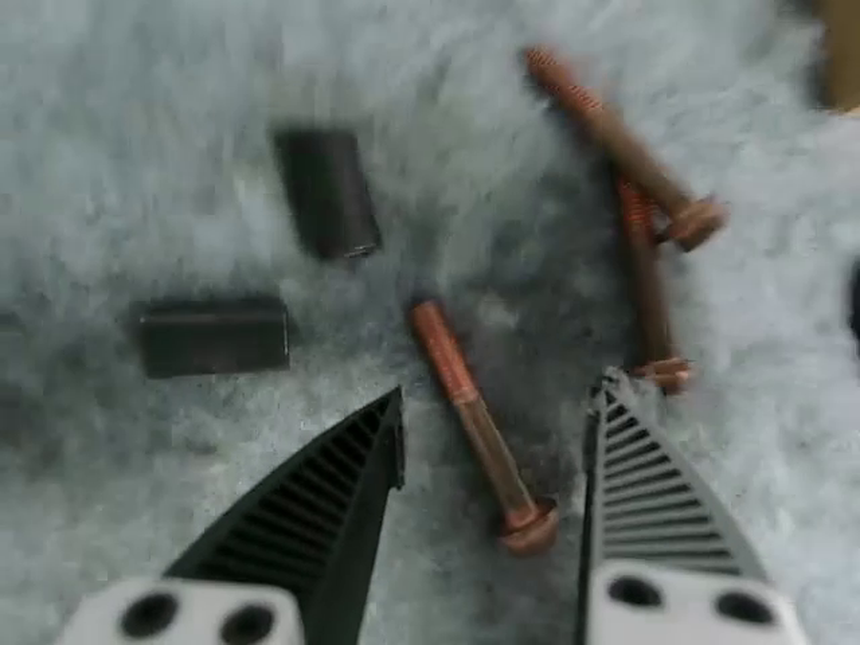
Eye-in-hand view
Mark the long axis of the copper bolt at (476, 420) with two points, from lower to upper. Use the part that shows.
(538, 549) and (418, 302)
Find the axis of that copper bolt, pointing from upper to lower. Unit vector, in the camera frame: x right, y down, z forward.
[0.43, 0.89, -0.15]
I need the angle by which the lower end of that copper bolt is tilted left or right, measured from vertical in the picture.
26° right
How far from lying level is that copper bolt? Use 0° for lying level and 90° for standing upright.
9°
